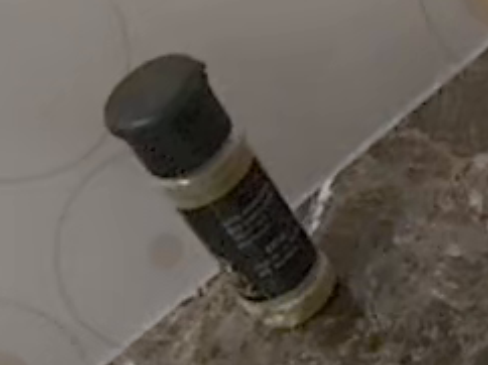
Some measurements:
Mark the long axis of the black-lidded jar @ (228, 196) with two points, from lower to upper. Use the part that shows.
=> (312, 316) and (137, 67)
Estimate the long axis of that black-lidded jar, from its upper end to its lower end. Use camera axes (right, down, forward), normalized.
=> [0.50, 0.72, 0.49]
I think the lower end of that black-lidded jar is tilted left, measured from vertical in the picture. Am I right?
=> no
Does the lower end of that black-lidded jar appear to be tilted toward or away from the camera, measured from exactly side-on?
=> away
